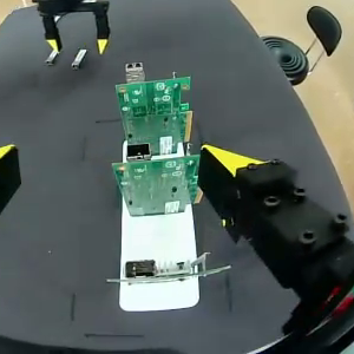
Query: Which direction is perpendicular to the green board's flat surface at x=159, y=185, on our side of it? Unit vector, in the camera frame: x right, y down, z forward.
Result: (0.14, 0.89, -0.43)
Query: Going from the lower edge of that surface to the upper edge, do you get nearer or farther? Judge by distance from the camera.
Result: Nearer.
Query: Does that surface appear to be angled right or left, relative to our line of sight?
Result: Right.
